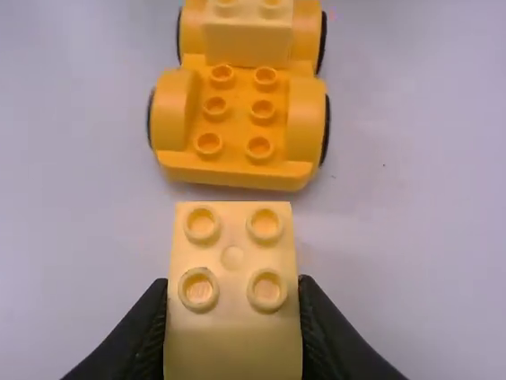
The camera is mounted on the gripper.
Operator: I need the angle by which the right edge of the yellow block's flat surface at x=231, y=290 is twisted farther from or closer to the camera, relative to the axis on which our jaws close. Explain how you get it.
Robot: Normal (right, down, forward): (0.06, -0.44, -0.90)
Line between the fingertips: (1.00, -0.01, 0.05)
Result: 1° farther.
